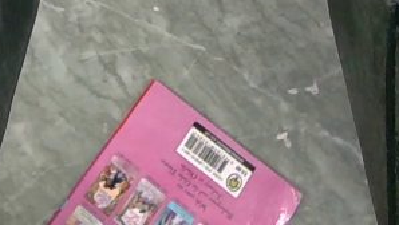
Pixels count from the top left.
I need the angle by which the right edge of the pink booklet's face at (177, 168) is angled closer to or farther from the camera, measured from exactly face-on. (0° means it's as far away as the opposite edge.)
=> farther by 6°
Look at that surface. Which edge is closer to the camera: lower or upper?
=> upper
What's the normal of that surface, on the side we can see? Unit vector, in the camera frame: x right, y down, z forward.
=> x=0.15, y=0.08, z=-0.99
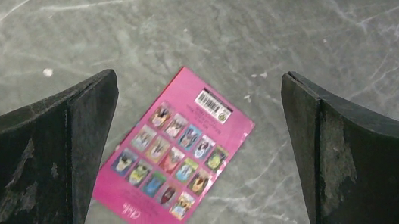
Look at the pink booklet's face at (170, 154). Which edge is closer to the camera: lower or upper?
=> upper
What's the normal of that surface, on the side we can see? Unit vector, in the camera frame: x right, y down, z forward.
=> x=0.18, y=0.15, z=-0.97
